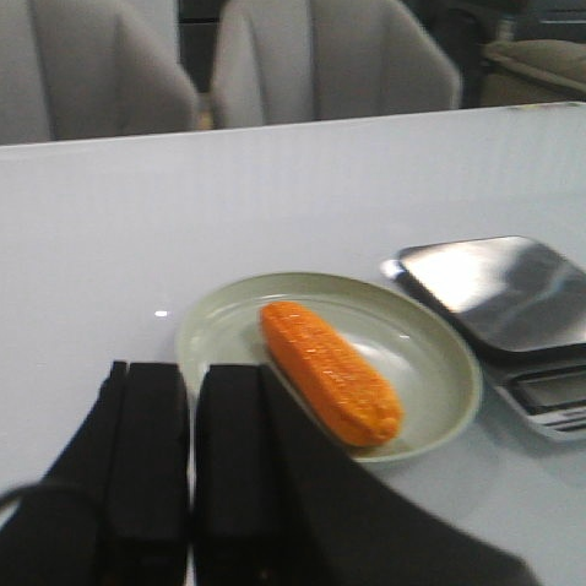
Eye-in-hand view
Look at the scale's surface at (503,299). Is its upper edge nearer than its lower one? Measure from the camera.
No.
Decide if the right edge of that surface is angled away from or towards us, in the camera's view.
Away from us.
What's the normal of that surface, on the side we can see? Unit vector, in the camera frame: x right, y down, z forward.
[0.09, -0.83, -0.56]
